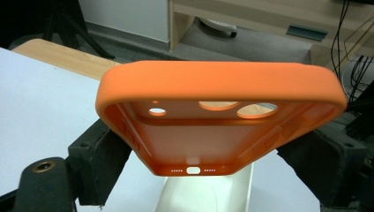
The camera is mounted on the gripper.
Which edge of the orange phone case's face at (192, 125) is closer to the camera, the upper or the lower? Upper
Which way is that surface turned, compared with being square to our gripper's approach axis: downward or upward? Down
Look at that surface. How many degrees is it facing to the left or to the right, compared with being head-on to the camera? Right by 2 degrees
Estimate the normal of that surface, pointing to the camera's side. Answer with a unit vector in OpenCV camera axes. [0.00, 0.88, -0.48]
